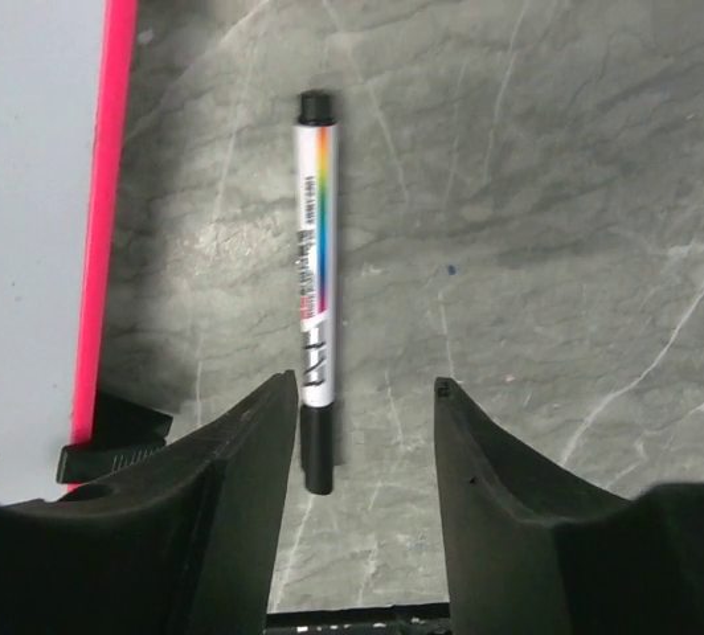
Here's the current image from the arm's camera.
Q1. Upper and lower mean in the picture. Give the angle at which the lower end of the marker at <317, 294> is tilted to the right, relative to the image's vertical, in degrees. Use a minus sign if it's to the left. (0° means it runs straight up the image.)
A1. 0

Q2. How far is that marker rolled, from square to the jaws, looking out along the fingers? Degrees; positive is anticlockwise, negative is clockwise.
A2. -4

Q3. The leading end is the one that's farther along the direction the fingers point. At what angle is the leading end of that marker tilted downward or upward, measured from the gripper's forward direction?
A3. up by 68 deg

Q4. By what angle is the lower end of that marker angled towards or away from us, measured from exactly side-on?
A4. away by 30 deg

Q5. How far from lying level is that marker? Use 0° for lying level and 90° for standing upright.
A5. 2 deg

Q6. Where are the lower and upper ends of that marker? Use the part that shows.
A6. <317, 494> and <318, 90>

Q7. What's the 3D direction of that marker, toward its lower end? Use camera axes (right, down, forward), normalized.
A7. (-0.03, 0.88, 0.48)

